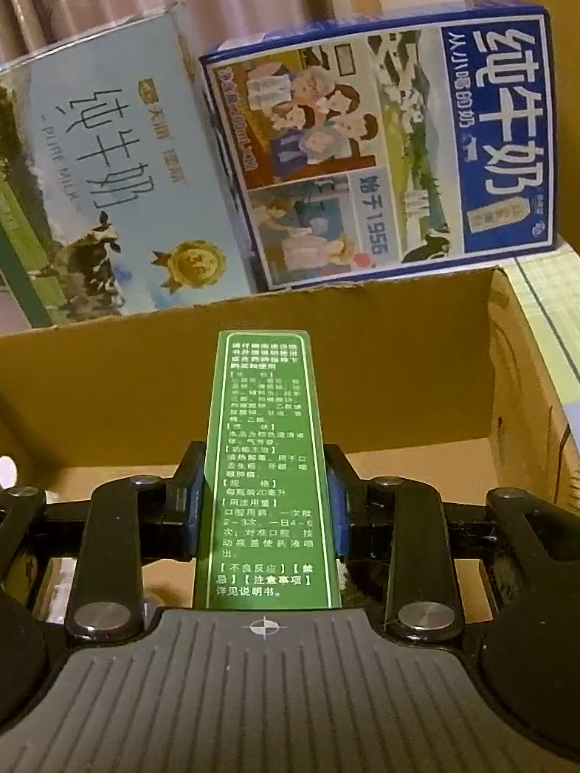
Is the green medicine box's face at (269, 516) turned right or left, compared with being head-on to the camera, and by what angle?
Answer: 2° left
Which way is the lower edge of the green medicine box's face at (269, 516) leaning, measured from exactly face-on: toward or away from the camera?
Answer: toward
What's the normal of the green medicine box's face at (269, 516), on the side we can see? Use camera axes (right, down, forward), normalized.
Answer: [-0.01, -0.74, -0.67]
